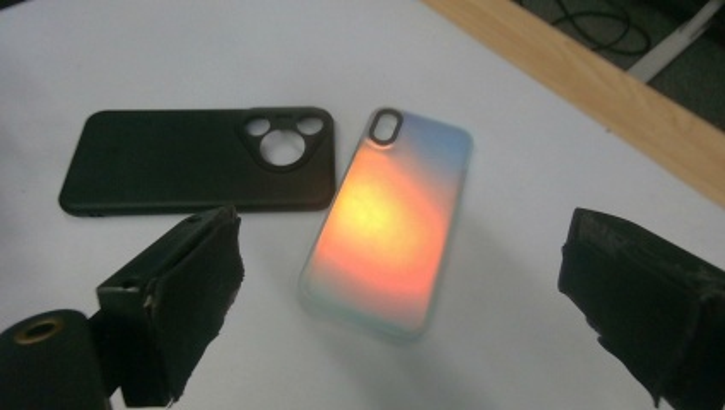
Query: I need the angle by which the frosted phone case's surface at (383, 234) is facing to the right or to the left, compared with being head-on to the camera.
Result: 5 degrees right
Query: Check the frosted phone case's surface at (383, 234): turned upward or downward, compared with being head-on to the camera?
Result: up
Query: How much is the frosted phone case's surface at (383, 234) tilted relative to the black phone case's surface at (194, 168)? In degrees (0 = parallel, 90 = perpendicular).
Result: 2 degrees
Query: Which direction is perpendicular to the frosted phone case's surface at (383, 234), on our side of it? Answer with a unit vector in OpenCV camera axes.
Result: (0.03, -0.41, -0.91)
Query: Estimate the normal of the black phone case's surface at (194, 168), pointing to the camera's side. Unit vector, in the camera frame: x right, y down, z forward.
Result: (0.06, -0.44, -0.90)
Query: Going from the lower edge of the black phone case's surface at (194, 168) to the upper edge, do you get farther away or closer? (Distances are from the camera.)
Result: farther away
